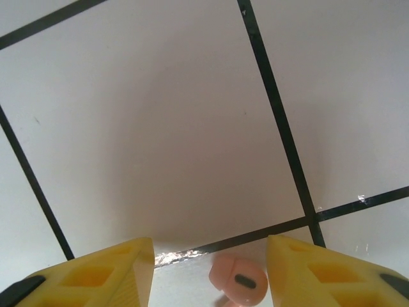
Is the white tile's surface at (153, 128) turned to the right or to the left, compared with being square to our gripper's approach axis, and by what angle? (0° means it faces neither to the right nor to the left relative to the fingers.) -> 5° to the left
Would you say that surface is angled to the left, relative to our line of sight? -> yes
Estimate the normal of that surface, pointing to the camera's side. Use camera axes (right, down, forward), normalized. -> (-0.09, 0.19, -0.98)
